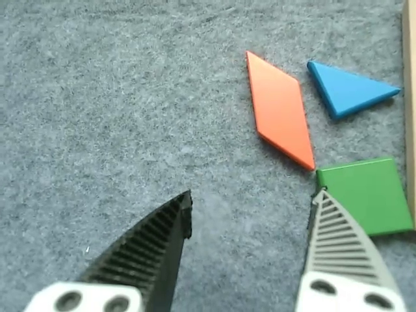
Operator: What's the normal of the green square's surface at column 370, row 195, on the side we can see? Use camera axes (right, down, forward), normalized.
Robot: [-0.18, -0.21, -0.96]
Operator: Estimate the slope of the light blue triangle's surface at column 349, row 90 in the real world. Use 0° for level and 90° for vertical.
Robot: 1°
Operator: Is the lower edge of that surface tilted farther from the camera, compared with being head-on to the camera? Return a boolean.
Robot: false
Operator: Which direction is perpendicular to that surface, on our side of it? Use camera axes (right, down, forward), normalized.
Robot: [-0.18, -0.19, -0.97]
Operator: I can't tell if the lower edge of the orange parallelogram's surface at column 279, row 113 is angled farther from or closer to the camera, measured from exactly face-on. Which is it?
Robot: closer to the camera
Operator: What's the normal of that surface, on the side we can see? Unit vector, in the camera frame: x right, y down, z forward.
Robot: [-0.17, -0.20, -0.96]
